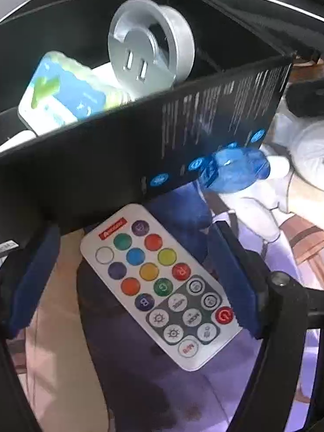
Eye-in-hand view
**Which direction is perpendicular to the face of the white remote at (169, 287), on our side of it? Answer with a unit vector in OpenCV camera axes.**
x=0.01, y=-0.36, z=-0.93

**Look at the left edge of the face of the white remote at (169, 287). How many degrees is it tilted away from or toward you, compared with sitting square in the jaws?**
6° away

